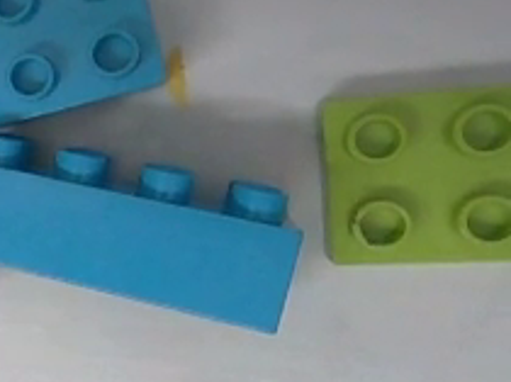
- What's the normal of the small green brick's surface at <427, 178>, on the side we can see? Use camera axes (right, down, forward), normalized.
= x=0.07, y=0.04, z=-1.00
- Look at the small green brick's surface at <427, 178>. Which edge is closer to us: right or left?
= left
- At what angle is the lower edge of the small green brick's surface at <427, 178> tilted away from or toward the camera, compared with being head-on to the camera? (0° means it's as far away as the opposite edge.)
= away by 2°
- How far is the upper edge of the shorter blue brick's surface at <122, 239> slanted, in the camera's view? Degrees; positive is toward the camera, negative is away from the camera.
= 7
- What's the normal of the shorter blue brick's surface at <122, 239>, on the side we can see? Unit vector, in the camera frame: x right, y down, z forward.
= x=0.04, y=0.07, z=-1.00
